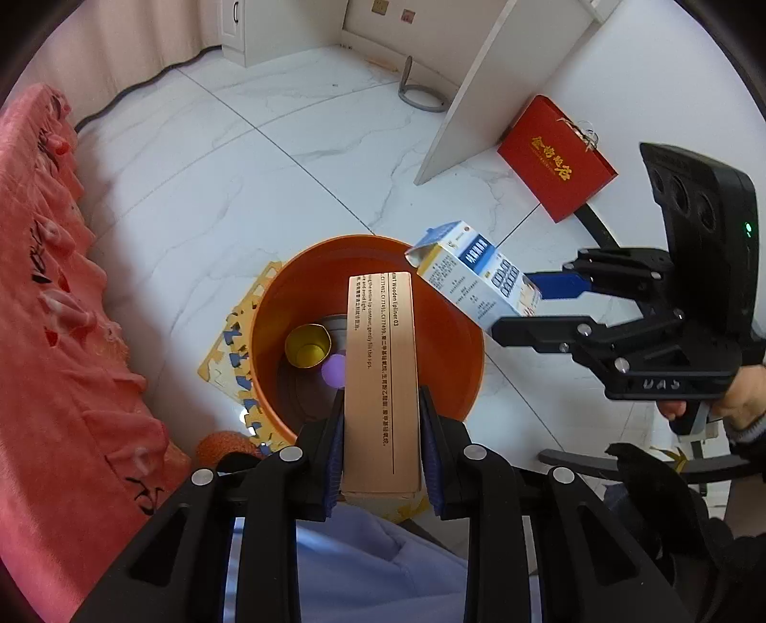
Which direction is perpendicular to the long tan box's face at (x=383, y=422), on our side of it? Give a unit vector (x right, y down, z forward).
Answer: [-0.10, -0.48, -0.87]
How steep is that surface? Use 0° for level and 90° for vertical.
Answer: 21 deg
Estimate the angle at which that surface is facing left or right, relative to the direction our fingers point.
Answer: left by 9 deg
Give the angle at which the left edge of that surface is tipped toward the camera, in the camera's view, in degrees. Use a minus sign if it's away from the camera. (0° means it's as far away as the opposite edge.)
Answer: -6
